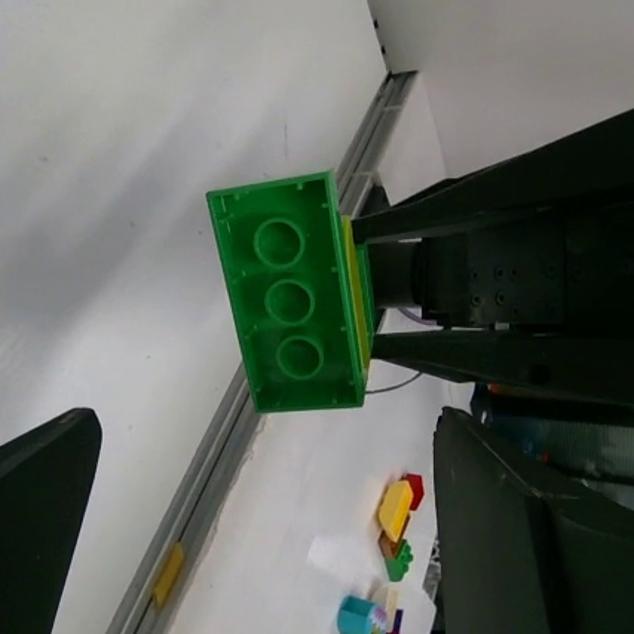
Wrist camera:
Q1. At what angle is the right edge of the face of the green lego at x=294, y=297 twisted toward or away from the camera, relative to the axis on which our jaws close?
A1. 9° toward

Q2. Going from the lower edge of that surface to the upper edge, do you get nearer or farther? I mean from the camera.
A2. Nearer

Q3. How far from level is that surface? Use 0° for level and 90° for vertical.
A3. 67°

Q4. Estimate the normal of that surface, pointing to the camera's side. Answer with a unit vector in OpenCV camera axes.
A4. (-0.09, 0.34, -0.94)

